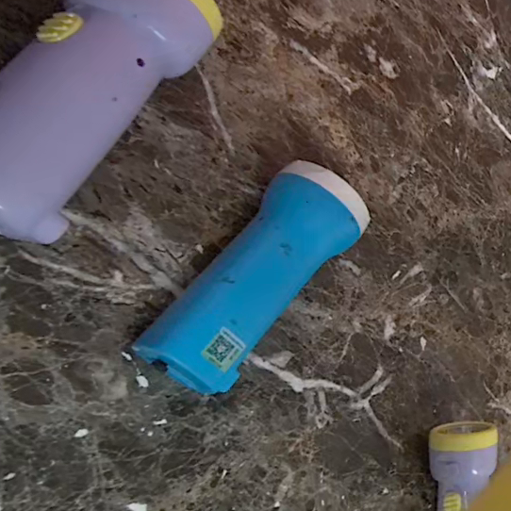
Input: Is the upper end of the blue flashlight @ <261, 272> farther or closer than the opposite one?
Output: Farther
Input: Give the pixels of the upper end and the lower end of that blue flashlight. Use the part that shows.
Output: <342, 178> and <171, 378>
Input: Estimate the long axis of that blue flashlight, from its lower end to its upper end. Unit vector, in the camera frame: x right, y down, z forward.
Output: x=0.58, y=-0.76, z=0.30
